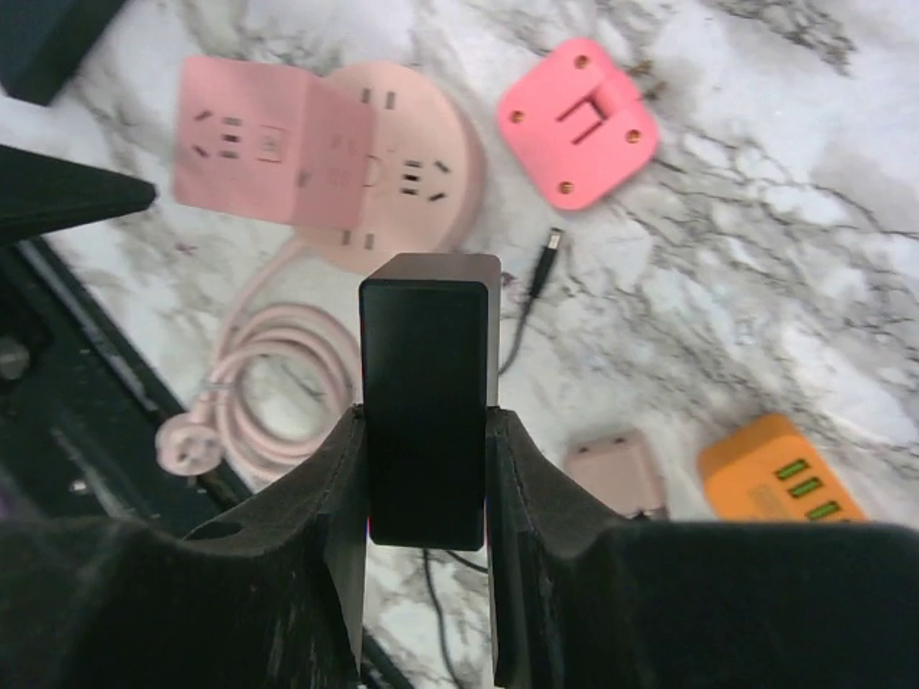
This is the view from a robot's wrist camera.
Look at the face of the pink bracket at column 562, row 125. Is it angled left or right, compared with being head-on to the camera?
Left.
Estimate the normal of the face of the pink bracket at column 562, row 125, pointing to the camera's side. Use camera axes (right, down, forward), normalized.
(-0.34, 0.18, -0.92)
